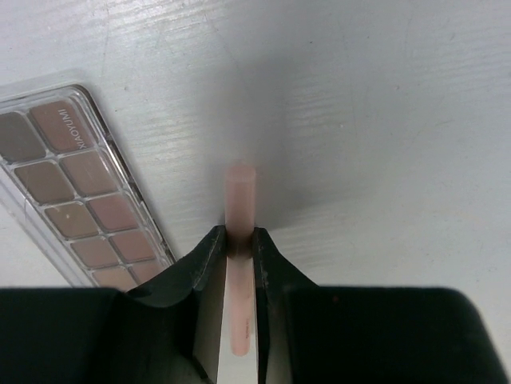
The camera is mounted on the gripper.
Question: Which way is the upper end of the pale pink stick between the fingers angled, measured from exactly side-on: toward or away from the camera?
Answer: toward

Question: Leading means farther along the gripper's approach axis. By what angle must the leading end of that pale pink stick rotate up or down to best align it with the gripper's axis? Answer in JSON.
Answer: {"turn": "down", "degrees": 70}

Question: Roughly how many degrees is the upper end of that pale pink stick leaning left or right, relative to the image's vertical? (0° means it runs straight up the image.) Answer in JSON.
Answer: {"direction": "none", "degrees": 0}

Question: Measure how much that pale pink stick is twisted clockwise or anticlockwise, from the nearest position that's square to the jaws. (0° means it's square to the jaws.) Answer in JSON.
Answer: {"direction": "clockwise", "degrees": 1}

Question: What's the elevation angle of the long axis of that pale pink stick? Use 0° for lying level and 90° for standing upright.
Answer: 5°

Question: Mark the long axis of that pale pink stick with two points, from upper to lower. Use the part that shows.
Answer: (240, 165) and (241, 355)

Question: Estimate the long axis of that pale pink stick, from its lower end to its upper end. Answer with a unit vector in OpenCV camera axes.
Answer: x=0.02, y=-0.87, z=-0.49

